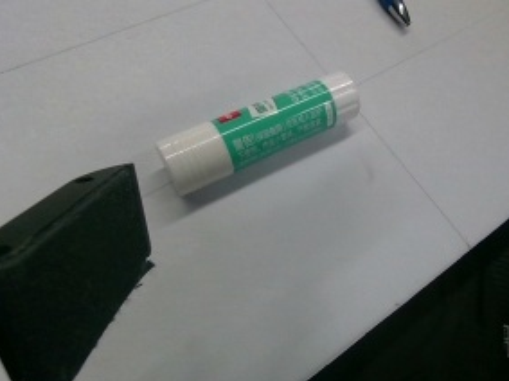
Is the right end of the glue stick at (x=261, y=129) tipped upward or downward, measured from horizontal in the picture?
Up
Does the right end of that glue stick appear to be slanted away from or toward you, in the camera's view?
Away
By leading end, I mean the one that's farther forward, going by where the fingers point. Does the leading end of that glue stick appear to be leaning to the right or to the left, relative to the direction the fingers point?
Right
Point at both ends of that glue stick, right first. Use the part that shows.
(x=355, y=88) and (x=167, y=171)
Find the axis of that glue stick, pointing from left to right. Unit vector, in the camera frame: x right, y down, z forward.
x=0.88, y=-0.44, z=0.20
